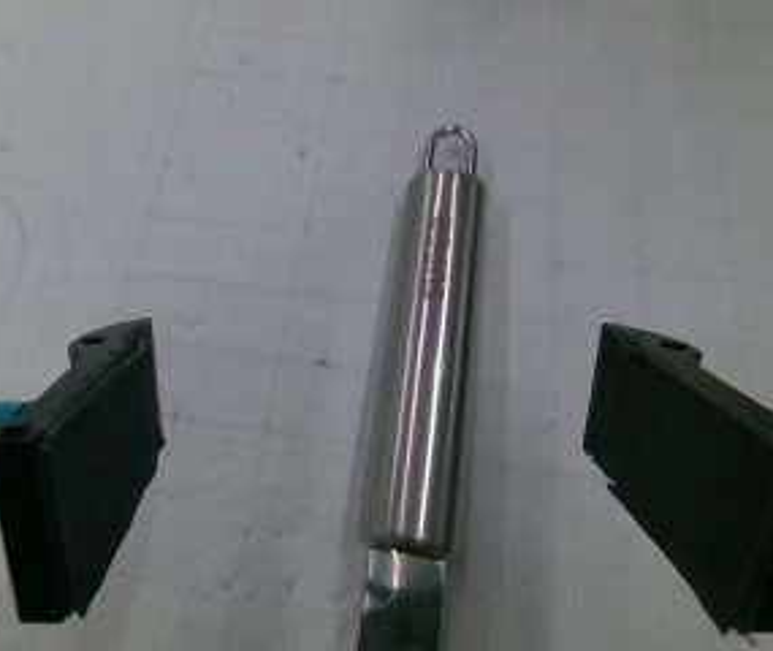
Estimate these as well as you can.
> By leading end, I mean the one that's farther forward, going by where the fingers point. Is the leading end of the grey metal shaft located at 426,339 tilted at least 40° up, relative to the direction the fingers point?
yep
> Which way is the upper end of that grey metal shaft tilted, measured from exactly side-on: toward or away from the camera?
away
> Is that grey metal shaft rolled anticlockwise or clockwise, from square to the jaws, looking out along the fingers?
clockwise
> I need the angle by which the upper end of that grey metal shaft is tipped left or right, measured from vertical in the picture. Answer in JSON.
{"direction": "right", "degrees": 6}
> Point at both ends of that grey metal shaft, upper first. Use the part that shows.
448,125 and 403,552
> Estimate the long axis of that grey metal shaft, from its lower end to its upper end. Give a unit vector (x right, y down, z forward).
(0.12, -0.91, 0.40)
